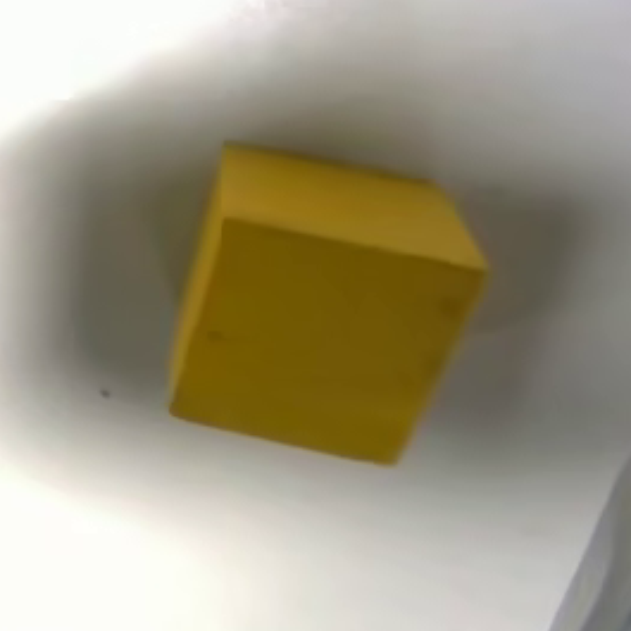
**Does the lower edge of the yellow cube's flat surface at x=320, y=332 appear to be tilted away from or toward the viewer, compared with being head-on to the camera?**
away

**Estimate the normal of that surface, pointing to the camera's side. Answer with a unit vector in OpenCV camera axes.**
(0.08, 0.49, -0.87)

